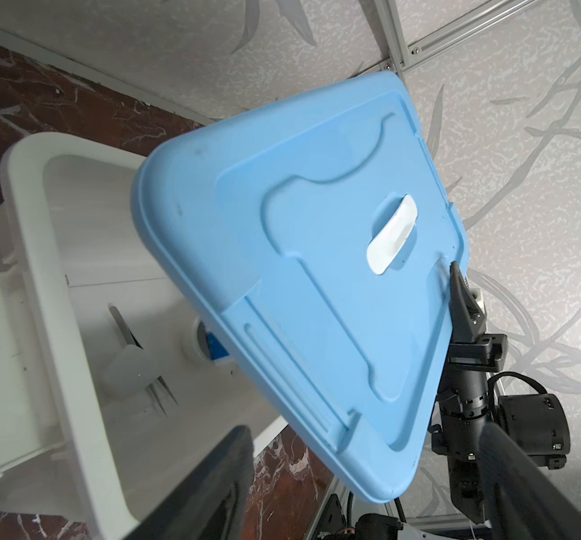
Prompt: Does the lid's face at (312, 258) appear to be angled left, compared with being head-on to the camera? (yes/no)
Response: No.

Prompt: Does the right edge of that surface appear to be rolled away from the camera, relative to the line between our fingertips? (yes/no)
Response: Yes.

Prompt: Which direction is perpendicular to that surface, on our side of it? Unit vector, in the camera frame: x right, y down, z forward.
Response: [0.62, -0.20, -0.76]

